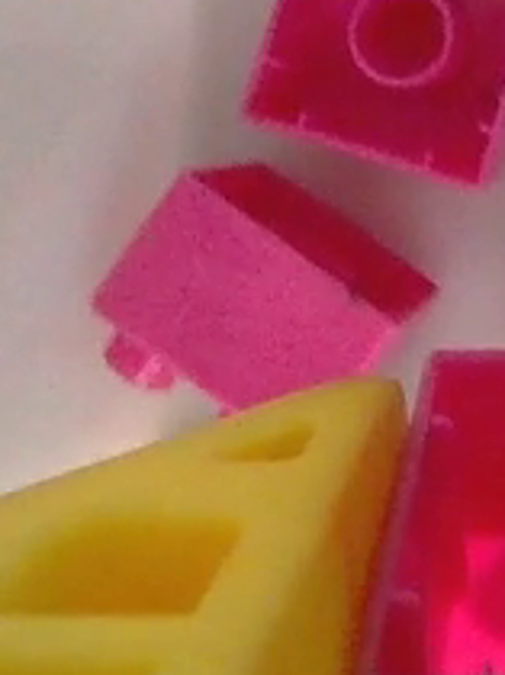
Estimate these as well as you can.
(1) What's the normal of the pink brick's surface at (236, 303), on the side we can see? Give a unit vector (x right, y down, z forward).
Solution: (-0.28, 0.16, -0.95)
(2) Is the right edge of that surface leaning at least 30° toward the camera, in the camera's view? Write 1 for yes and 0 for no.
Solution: 0
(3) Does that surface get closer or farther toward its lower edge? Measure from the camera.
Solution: farther
